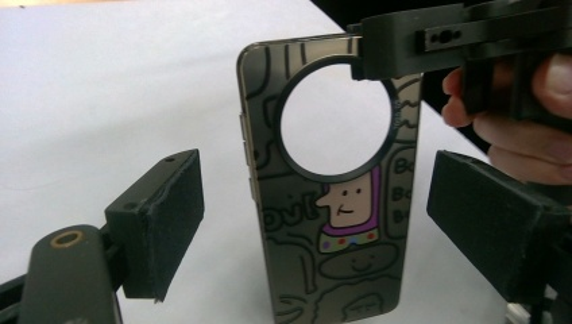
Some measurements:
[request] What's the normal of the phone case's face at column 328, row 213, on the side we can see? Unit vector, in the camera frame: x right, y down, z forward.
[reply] x=0.16, y=0.36, z=-0.92
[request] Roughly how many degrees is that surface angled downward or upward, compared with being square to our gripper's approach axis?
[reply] 4 deg downward.
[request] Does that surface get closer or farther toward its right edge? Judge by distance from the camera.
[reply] Farther.
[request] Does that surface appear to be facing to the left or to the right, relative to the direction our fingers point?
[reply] To the right.
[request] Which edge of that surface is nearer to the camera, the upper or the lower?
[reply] The upper edge.
